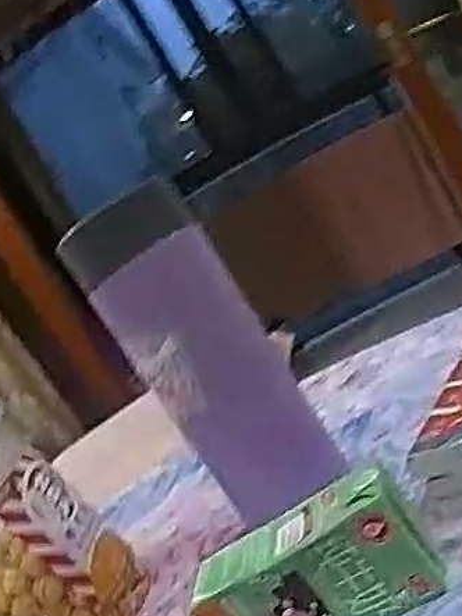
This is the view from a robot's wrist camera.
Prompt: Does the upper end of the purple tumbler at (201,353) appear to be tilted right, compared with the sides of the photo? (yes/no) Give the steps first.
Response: Ends: upper (103,207); lower (303,502)
Result: No

